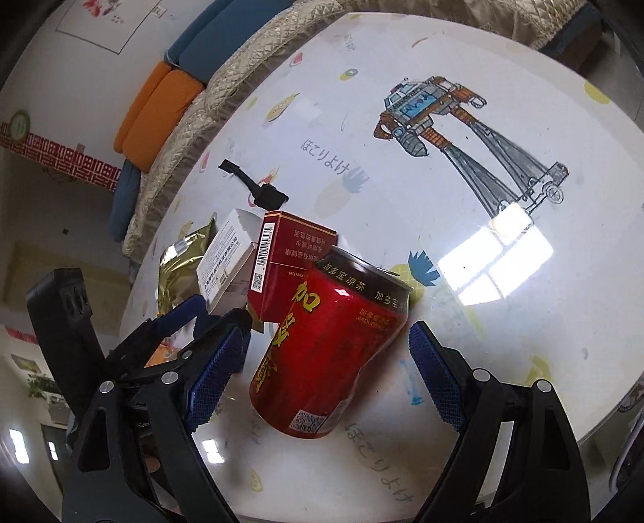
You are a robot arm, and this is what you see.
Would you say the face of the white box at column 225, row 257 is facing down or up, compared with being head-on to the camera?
Up

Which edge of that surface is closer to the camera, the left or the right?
Right

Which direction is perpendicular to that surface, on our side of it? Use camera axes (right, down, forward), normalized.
[-0.58, -0.22, -0.78]

